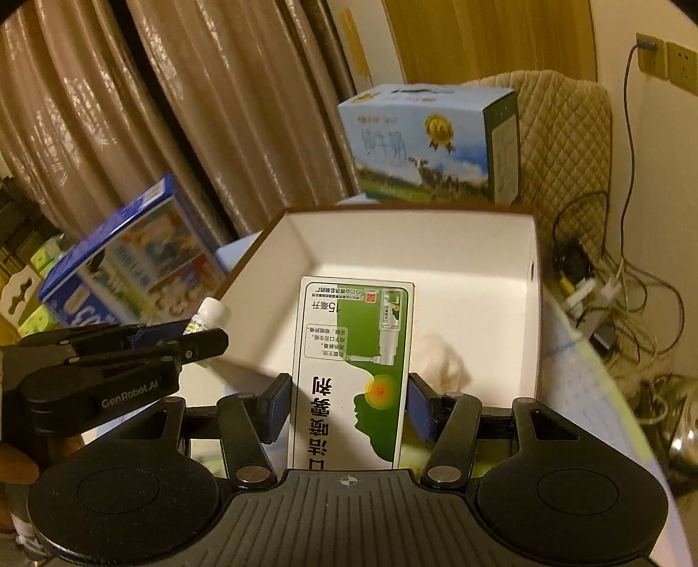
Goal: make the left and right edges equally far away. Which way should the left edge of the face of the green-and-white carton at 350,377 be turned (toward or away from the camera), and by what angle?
turn it 6° toward the camera
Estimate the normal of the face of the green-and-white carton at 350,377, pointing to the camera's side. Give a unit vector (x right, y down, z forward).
x=-0.10, y=-0.20, z=-0.97
